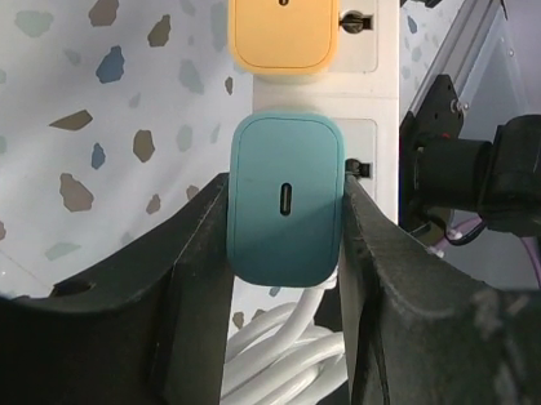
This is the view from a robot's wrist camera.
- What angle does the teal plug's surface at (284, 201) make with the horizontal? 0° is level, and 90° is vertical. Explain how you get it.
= Normal (right, down, forward): x=-0.03, y=0.16, z=-0.99
Up: x=0.72, y=0.15, z=-0.67
Result: 48°
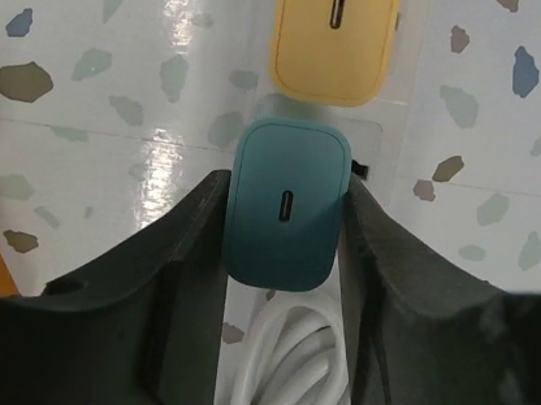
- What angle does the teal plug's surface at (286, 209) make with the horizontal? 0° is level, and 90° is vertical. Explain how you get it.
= Normal (right, down, forward): x=-0.03, y=0.30, z=-0.95
Up: x=0.03, y=0.37, z=-0.93
Result: 5°
